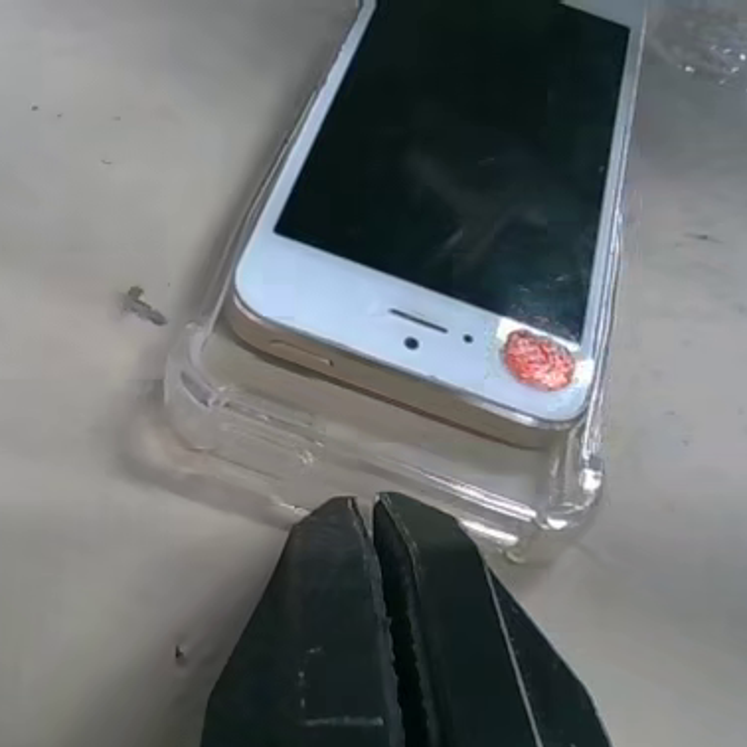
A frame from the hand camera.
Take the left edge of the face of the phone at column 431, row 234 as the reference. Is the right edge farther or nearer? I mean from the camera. farther
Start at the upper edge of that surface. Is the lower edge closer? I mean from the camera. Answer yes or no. yes
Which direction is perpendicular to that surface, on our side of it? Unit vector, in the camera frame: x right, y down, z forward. (0.24, -0.59, -0.77)
